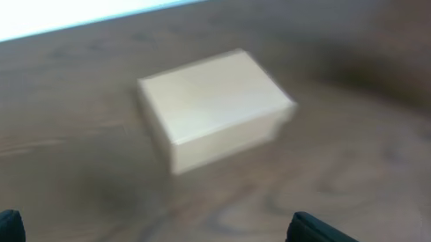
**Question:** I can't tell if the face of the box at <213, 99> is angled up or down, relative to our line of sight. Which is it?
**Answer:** Up

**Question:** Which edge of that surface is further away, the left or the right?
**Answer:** Right

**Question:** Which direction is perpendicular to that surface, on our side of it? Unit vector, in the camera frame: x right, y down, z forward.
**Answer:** (0.14, -0.59, -0.79)

